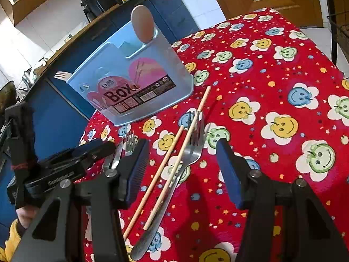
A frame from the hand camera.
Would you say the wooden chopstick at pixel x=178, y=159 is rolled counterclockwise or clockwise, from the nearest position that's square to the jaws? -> clockwise
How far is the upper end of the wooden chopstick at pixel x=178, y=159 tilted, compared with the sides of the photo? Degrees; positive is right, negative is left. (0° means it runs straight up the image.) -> 24
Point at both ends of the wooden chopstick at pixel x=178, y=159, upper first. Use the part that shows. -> x=208, y=85 and x=145, y=230
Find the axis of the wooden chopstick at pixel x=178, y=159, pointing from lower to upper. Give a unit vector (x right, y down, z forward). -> x=0.40, y=-0.89, z=0.22
